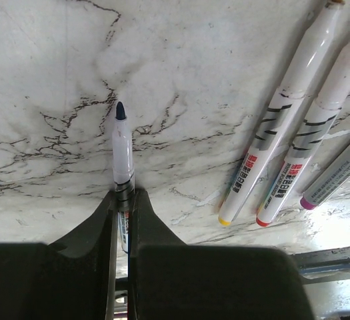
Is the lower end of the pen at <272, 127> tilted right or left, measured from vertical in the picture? left
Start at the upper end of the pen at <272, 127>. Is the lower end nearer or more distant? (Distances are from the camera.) more distant
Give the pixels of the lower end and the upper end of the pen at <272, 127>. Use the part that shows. <221, 223> and <339, 0>
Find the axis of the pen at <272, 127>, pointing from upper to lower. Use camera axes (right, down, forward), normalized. (-0.12, 0.67, 0.73)
